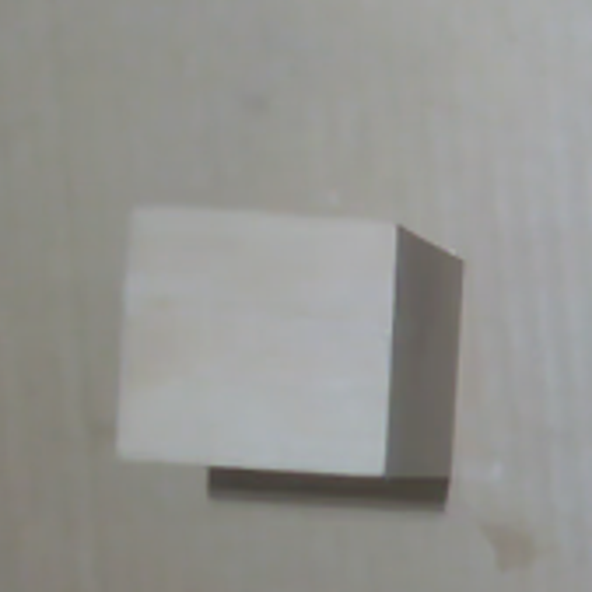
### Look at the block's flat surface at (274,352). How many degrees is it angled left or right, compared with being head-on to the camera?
19 deg left.

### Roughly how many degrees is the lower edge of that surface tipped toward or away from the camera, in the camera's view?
4 deg toward the camera.

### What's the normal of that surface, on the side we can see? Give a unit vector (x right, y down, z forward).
x=-0.31, y=-0.10, z=-0.95

